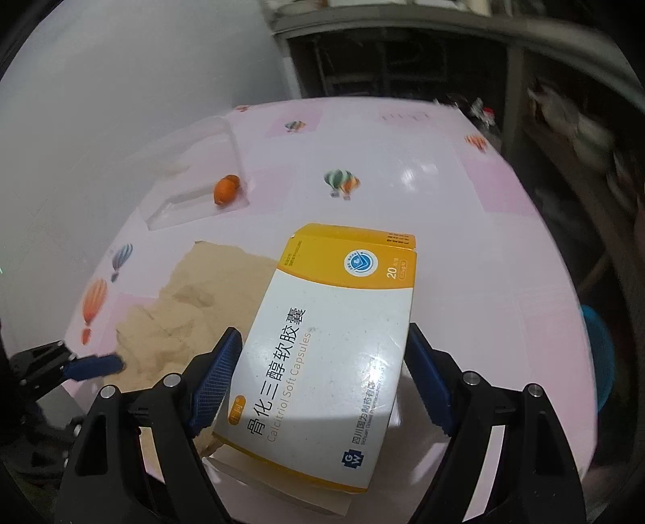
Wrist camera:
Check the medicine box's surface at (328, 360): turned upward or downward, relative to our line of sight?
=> Upward
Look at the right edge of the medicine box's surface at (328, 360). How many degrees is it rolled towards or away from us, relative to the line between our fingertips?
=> Towards us by 7°
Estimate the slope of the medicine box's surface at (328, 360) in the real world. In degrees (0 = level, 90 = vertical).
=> 4°
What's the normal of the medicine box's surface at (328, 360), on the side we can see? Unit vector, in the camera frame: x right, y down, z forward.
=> (-0.12, -0.58, -0.80)
